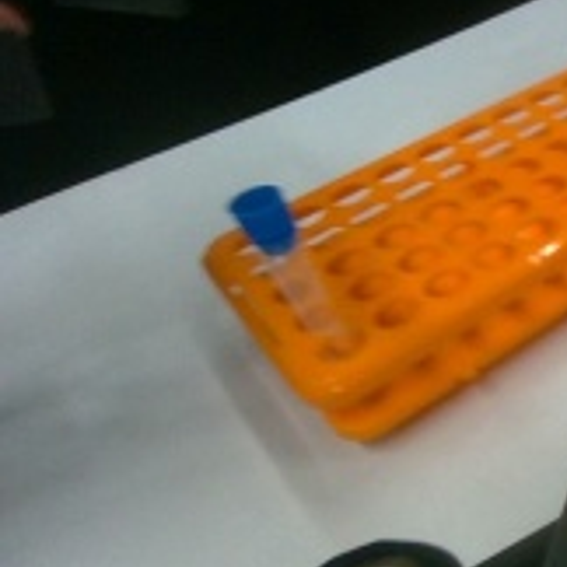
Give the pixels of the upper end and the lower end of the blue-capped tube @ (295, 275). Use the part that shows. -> (248, 189) and (340, 357)
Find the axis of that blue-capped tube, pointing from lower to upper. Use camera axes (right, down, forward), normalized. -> [-0.32, -0.65, -0.68]
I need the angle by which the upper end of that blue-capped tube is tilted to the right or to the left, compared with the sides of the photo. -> 29 deg to the left.
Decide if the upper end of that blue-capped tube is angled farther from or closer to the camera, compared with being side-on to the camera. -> Closer to the camera.
